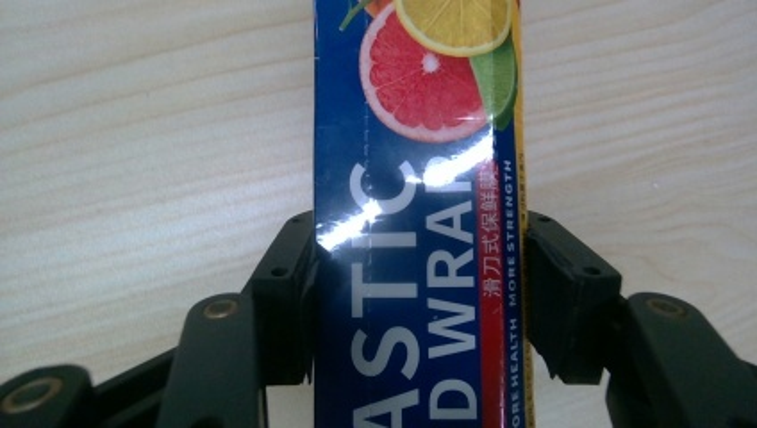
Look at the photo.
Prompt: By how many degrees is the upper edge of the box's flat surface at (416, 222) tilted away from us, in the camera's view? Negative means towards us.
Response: 5

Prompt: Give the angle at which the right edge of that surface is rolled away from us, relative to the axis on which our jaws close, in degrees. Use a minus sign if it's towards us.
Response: -1

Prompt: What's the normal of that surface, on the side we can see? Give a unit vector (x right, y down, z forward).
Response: x=-0.02, y=-0.11, z=-0.99

